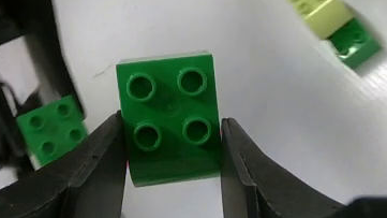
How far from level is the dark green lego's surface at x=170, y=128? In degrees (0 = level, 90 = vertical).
47°
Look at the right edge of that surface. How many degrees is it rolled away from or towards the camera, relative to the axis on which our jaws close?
2° away from the camera
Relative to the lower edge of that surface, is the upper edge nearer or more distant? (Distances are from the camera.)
nearer
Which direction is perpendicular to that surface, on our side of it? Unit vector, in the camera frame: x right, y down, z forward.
[0.03, 0.25, -0.97]
